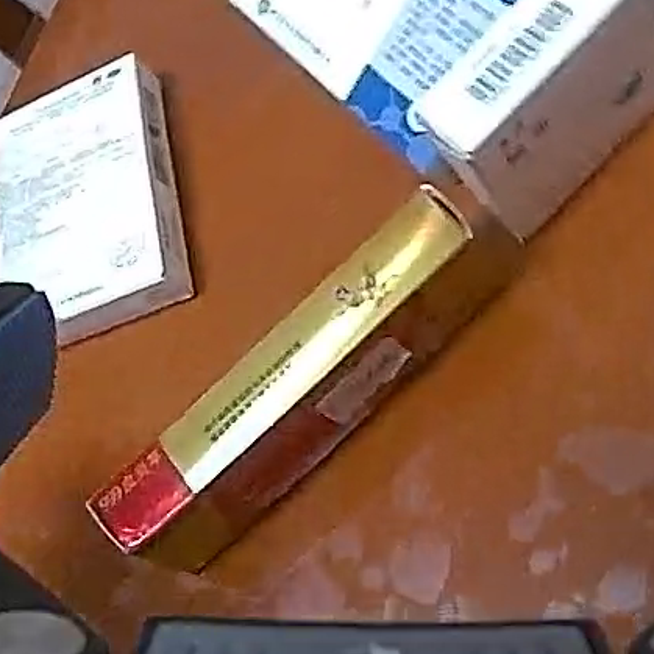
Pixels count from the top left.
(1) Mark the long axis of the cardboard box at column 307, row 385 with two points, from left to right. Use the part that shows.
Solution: column 121, row 550 and column 489, row 214
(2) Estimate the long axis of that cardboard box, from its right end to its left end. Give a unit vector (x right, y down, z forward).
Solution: x=-0.73, y=0.68, z=0.06
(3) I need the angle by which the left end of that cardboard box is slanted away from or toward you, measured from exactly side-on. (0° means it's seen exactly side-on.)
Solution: 7° away
